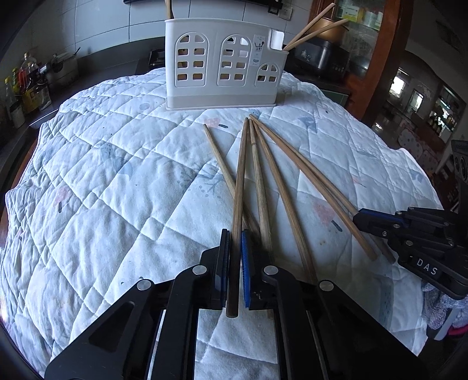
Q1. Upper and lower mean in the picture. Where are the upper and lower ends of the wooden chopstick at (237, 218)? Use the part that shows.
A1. (244, 117) and (230, 317)

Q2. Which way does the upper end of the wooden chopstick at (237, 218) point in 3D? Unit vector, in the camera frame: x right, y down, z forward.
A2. [0.07, -0.72, 0.69]

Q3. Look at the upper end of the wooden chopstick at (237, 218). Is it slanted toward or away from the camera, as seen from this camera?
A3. away from the camera

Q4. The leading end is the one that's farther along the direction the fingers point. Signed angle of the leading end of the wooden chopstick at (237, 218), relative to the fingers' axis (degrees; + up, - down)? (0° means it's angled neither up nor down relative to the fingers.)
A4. 31

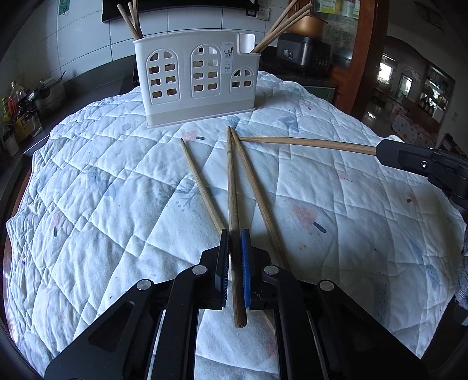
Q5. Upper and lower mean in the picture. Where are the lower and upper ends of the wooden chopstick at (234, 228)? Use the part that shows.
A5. (240, 327) and (228, 128)

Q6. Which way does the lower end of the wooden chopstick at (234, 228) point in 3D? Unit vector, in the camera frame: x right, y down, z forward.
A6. [0.05, 0.73, -0.68]

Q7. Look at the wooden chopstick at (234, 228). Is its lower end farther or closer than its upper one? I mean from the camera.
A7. closer

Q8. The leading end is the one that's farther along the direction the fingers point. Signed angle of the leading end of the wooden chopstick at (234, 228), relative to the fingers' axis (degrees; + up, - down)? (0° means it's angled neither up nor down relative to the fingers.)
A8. 31

